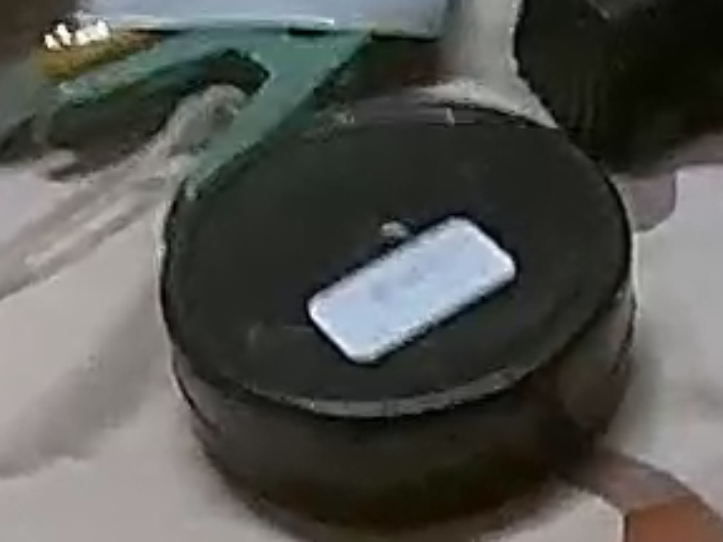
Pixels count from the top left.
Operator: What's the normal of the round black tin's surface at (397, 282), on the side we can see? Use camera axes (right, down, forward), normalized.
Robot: (-0.11, -0.69, -0.71)
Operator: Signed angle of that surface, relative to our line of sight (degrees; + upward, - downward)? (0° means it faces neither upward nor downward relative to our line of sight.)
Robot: 44
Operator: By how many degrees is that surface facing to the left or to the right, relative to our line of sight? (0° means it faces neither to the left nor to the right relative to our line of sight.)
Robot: to the left by 7 degrees
